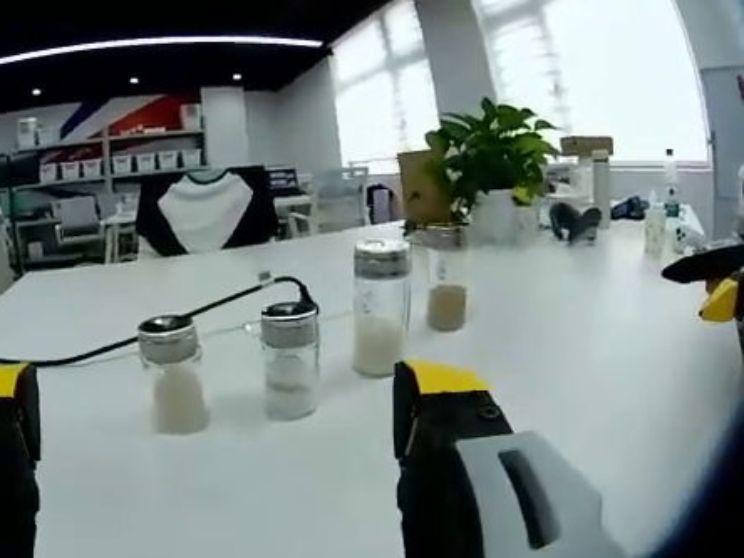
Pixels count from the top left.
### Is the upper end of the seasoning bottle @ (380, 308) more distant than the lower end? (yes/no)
No

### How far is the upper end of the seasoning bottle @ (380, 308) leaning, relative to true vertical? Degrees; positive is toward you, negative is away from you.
-1

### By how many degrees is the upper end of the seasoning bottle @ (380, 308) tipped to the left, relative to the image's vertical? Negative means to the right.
-4

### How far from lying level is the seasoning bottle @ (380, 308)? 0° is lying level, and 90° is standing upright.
88 degrees

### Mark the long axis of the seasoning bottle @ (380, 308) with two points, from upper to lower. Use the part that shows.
(383, 240) and (373, 376)

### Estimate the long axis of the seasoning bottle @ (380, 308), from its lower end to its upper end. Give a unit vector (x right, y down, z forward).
(0.02, -0.96, -0.27)

